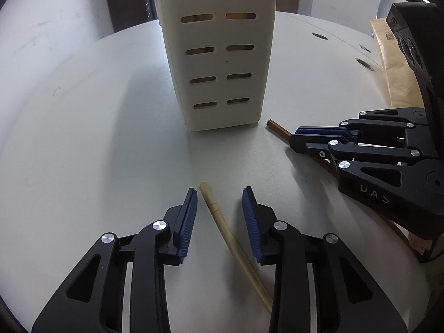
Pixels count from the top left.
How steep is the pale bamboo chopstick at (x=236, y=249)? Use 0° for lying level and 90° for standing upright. 1°
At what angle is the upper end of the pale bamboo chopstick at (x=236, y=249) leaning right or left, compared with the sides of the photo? 30° left
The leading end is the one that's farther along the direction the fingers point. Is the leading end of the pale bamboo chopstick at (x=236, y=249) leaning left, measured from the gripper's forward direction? yes
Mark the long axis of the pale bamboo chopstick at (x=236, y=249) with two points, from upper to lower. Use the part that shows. (x=200, y=183) and (x=274, y=310)
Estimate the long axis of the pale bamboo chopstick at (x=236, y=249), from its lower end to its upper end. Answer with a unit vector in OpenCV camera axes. x=-0.47, y=-0.77, z=0.42
